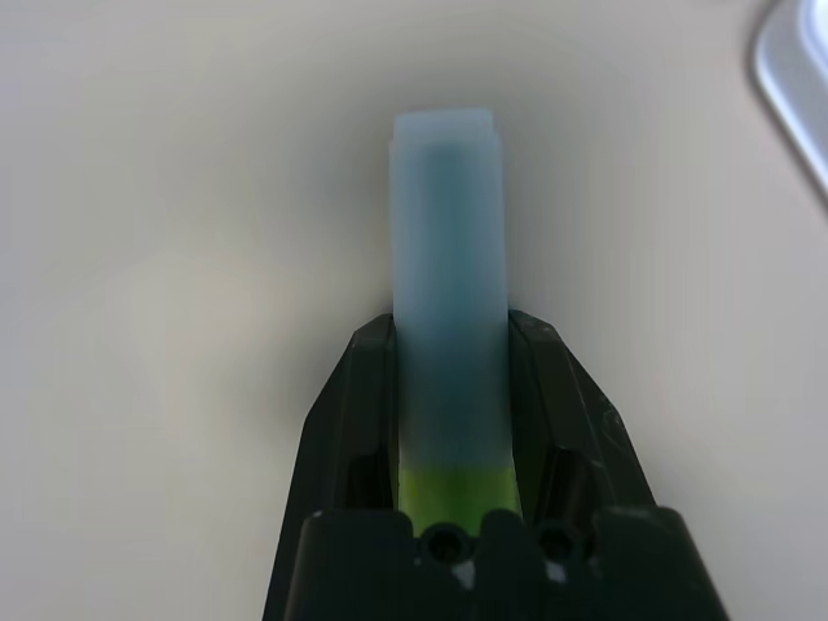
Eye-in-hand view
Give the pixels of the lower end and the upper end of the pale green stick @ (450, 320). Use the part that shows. (455, 533) and (444, 110)
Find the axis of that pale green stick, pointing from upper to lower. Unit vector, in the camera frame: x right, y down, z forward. [0.03, 1.00, 0.00]
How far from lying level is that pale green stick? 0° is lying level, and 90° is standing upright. 0°
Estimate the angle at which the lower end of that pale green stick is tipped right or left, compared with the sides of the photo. 2° right
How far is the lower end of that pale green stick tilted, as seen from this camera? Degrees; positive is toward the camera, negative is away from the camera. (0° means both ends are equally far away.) -1
